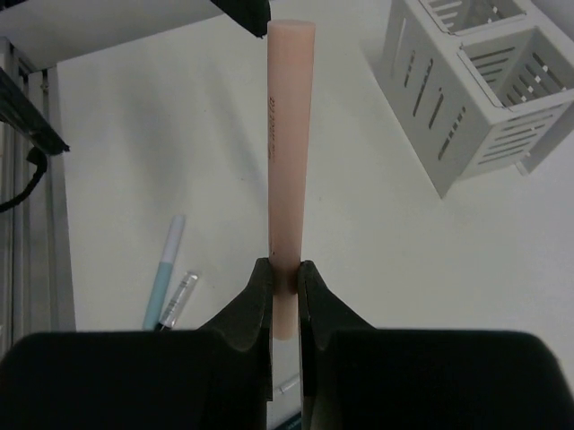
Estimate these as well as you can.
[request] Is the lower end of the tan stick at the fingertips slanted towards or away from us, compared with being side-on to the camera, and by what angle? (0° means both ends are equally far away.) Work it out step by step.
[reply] Ends: lower (283,339); upper (291,20)
Axis, upper to lower (right, down, forward): (-0.02, 0.83, 0.55)
Result: away by 35°
